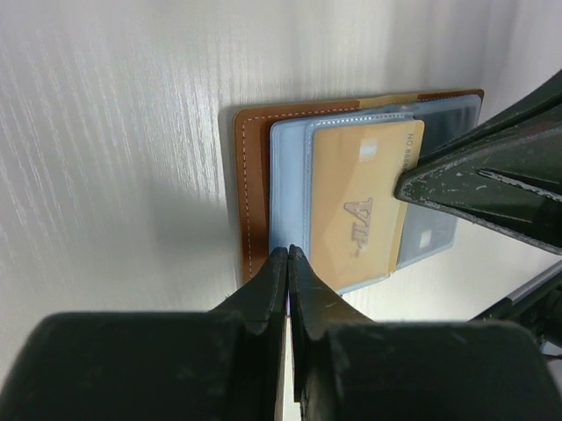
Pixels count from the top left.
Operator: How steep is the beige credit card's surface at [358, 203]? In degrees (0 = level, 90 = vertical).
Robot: 7°.
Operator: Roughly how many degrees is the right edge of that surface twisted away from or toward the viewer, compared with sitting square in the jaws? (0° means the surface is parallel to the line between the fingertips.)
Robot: 27° away from the viewer.
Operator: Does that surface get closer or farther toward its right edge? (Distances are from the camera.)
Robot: Farther.
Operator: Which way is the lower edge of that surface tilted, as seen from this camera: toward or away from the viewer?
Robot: Away from the viewer.
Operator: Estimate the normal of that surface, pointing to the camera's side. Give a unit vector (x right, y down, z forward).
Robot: x=0.42, y=0.35, z=-0.84
